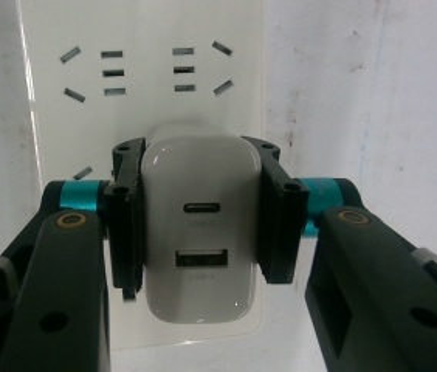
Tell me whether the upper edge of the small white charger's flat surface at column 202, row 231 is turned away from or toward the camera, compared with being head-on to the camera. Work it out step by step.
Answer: Normal (right, down, forward): (0.15, 0.23, -0.96)
Result: Toward the camera
